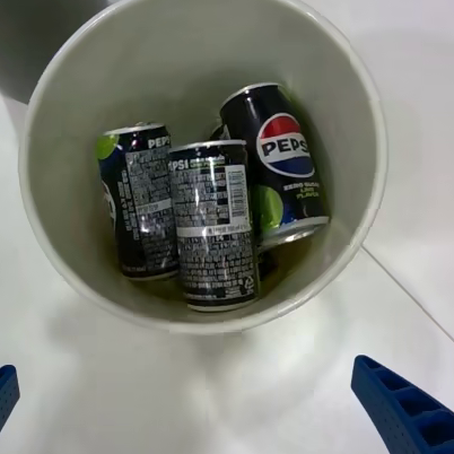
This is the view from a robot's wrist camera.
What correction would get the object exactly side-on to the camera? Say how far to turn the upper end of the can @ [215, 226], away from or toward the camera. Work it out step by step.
Ends: upper [207, 141]; lower [223, 310]
Axis, lower to upper (right, down, forward): x=-0.09, y=-0.99, z=-0.07
Result: Turn it away from the camera by 4°
